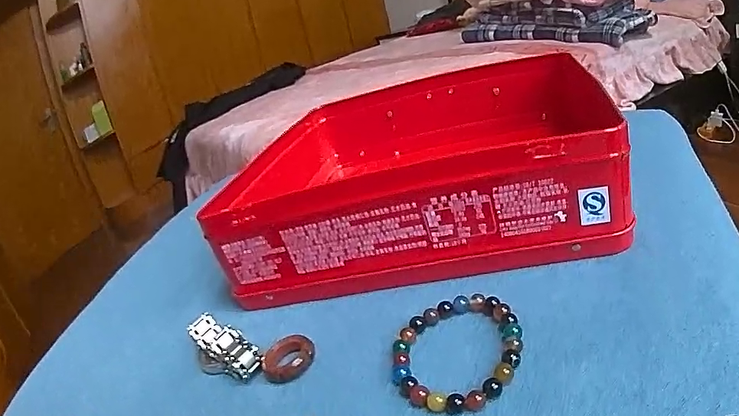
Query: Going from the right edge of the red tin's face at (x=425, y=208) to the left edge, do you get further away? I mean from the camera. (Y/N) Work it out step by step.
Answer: Normal (right, down, forward): (-0.24, 0.45, -0.86)
Result: Y
